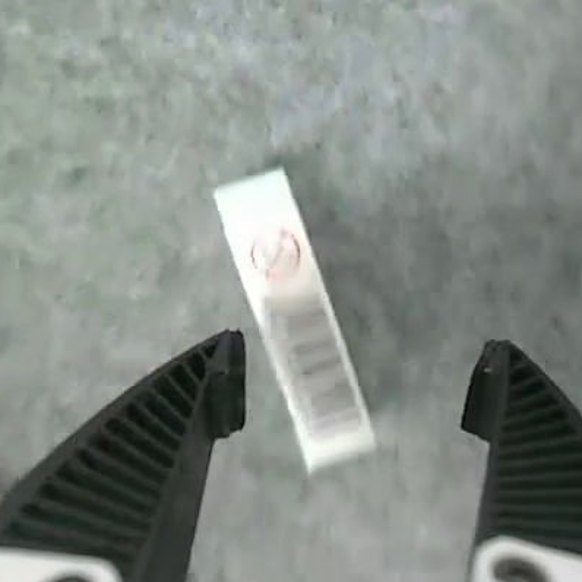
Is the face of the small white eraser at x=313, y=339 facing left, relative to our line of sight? no
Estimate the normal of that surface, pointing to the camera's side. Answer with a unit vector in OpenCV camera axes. [0.12, 0.00, -0.99]
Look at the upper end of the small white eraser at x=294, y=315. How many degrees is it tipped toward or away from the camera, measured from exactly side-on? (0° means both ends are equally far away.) toward the camera by 6 degrees
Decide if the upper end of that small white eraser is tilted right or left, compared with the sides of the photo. left
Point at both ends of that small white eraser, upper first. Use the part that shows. x=243, y=178 and x=348, y=459
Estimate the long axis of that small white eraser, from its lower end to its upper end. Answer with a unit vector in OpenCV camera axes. [-0.35, -0.93, -0.06]
